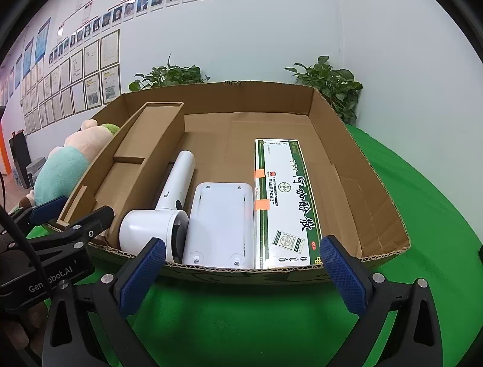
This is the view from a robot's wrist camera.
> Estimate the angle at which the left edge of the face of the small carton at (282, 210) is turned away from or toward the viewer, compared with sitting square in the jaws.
Away by 3°.
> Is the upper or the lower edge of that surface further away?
Upper.
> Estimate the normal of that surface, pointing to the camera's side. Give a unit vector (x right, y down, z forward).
[-0.05, -0.66, -0.75]
